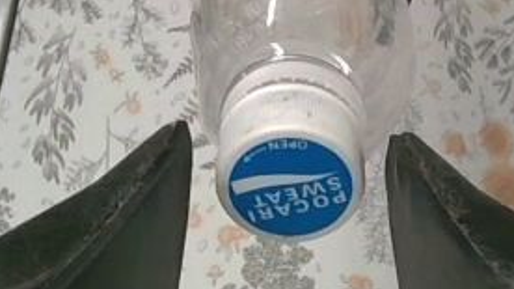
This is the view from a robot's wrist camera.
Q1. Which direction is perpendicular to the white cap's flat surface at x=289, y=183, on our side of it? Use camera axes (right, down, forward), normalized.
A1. x=-0.02, y=0.55, z=-0.84

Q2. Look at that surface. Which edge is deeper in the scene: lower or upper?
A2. the lower edge

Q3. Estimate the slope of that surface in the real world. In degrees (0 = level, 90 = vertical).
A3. 51 deg

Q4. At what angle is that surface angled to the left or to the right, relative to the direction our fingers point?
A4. to the right by 2 deg

